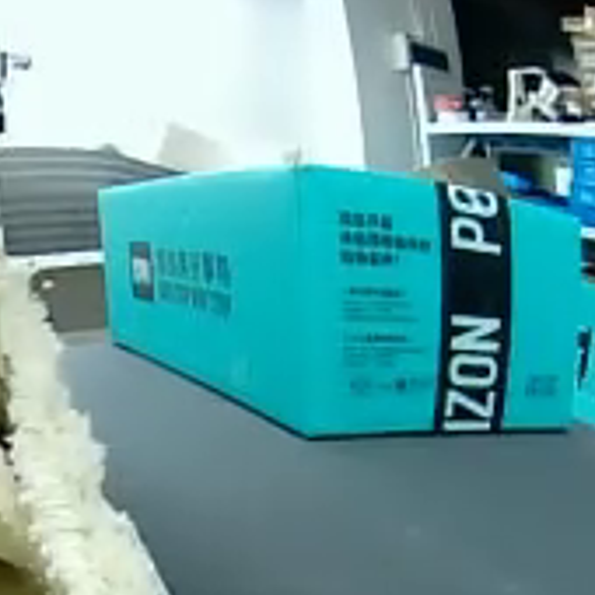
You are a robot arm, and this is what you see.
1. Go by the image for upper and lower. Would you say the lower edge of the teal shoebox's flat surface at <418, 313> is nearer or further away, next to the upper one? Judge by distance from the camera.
further away
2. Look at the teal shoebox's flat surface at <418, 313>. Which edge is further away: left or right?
right
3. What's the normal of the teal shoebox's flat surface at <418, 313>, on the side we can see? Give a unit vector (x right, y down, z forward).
x=0.50, y=0.09, z=-0.86
